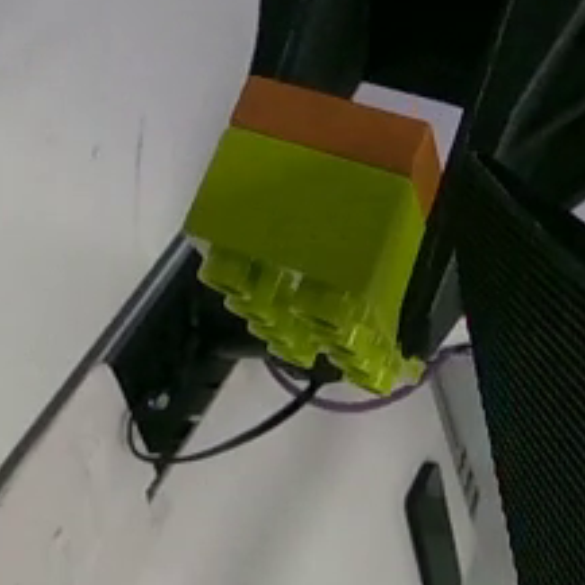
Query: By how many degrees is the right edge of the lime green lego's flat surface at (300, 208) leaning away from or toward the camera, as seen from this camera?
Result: toward by 9 deg
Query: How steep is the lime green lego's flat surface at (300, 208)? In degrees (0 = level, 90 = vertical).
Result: 72 deg
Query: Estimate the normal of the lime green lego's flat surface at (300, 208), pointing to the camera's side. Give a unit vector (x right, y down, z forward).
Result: [-0.16, -0.06, -0.99]
